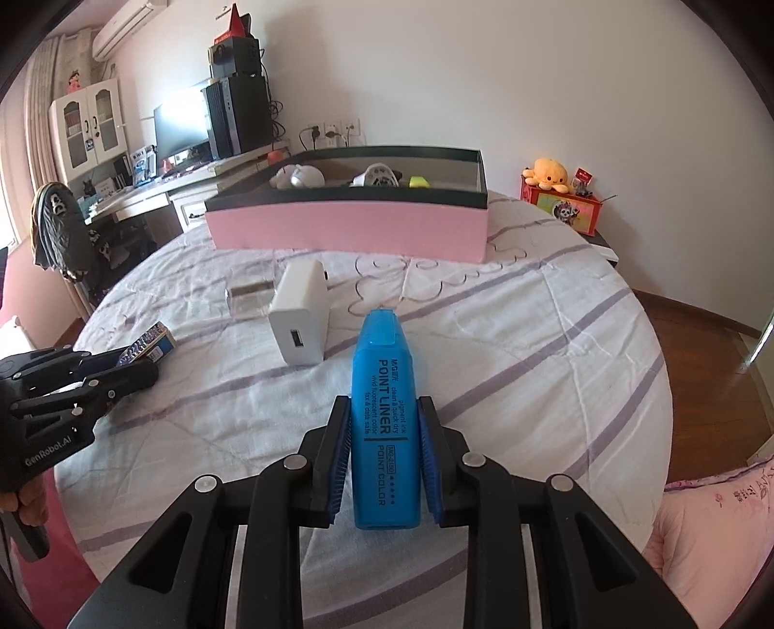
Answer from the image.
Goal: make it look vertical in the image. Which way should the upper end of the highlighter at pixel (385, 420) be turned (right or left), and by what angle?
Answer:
Turn it 2° right
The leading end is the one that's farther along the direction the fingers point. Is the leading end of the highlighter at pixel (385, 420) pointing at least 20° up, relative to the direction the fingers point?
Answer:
Yep
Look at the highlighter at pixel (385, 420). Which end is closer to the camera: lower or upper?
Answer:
Lower
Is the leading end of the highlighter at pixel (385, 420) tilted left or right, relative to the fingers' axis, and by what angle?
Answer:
1° left
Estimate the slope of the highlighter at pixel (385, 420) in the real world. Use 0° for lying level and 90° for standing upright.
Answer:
7°
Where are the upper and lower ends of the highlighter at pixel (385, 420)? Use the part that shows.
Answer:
(382, 309) and (388, 529)
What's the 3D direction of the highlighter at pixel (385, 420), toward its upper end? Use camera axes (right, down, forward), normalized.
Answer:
(-0.03, -0.71, 0.71)
